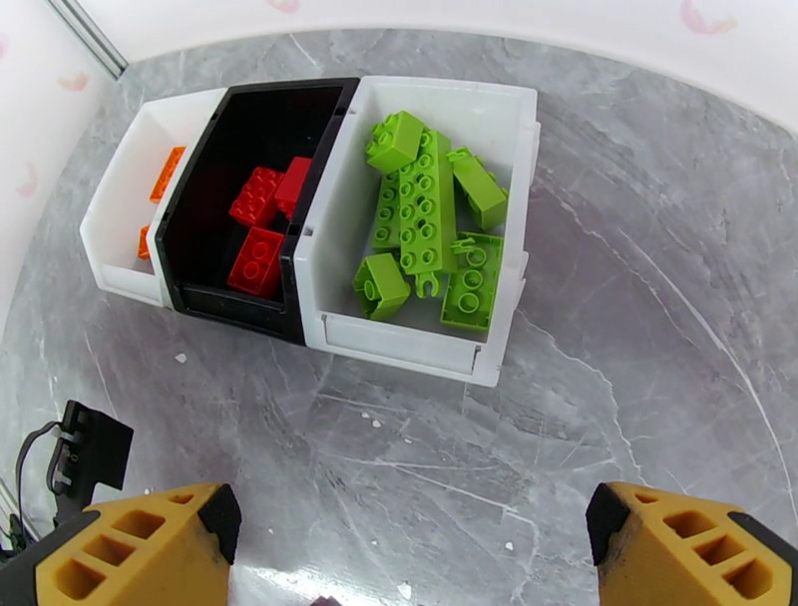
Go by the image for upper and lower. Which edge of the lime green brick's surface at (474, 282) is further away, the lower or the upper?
Upper

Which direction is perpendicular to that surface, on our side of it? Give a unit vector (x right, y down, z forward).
[-0.22, -0.25, -0.94]

